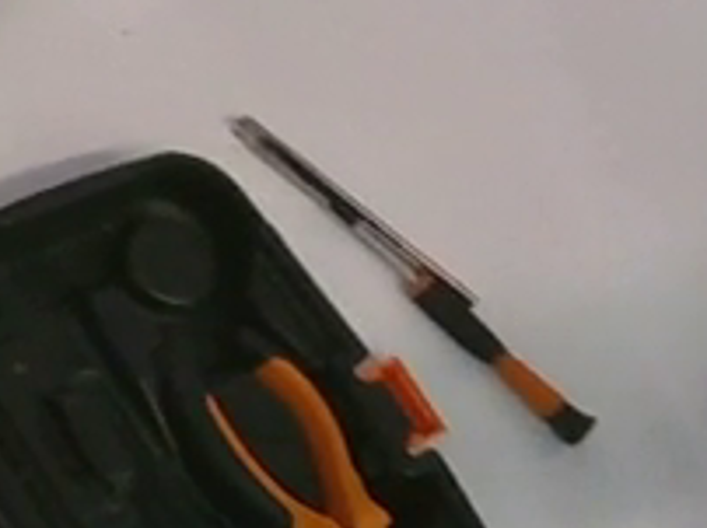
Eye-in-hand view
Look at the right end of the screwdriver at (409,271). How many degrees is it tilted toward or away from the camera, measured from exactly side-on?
away by 5°
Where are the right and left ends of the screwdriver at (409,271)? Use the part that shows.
(584,436) and (238,110)
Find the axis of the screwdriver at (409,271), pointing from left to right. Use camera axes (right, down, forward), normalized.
[0.72, 0.69, 0.05]
